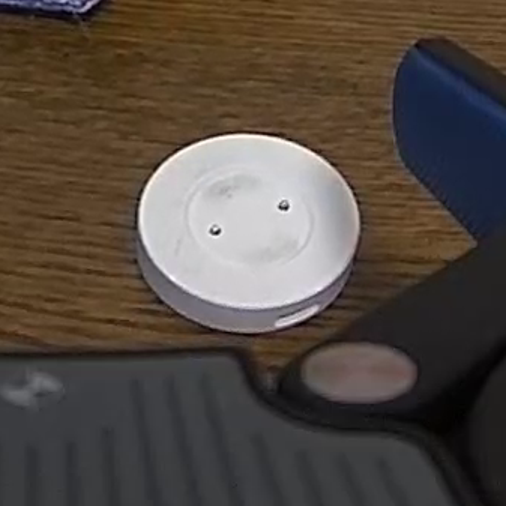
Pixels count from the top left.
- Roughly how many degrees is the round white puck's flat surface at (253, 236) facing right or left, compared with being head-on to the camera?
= right by 7°
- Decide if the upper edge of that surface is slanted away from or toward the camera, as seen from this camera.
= away
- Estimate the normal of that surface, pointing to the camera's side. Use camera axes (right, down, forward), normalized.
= [0.10, -0.56, -0.82]
